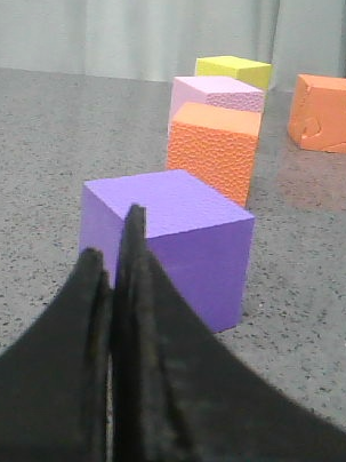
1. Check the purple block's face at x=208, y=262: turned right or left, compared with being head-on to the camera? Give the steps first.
Normal (right, down, forward): (0.55, 0.43, -0.71)
Result: right
